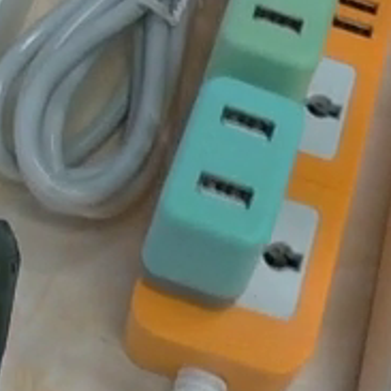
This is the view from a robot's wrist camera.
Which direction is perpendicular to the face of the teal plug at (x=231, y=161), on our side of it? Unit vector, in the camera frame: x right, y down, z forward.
(0.17, -0.40, -0.90)
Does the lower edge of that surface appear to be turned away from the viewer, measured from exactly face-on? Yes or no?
no
